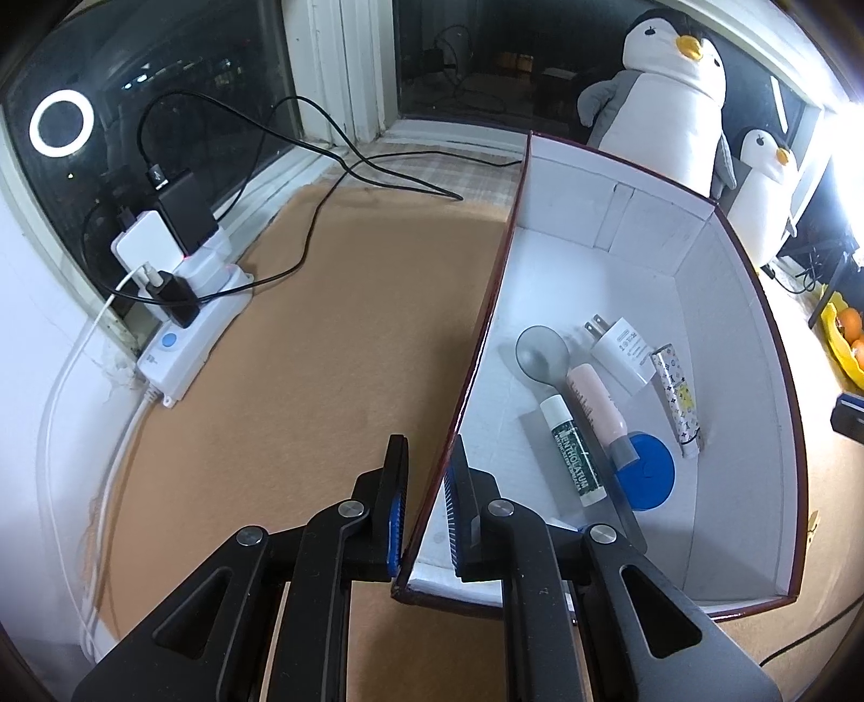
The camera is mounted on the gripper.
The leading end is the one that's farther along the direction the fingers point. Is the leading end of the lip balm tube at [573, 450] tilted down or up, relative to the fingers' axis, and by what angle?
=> Up by 42 deg
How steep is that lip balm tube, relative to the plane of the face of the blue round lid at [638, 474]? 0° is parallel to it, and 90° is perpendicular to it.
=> 1 deg
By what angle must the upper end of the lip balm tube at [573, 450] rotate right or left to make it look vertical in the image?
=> Turn it right by 24 deg
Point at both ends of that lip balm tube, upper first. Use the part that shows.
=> [549, 398] and [595, 502]
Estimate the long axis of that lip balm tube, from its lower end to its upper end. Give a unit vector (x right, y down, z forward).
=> (-0.30, -0.80, 0.52)
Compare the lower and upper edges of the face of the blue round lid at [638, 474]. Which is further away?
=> The upper edge
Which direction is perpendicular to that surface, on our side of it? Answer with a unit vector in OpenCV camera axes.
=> (0.00, -0.53, -0.85)
